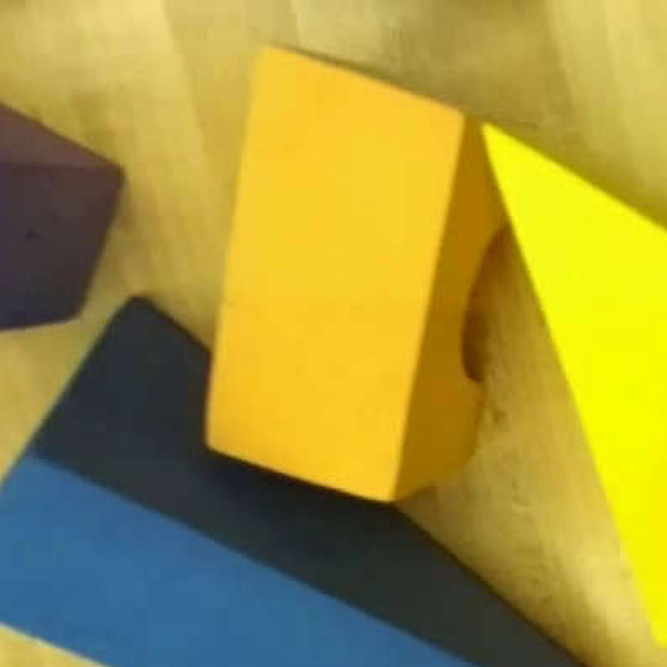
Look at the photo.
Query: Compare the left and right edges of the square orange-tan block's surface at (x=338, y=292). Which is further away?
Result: left
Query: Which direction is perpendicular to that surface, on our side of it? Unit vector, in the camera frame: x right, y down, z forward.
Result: (-0.46, 0.13, -0.88)
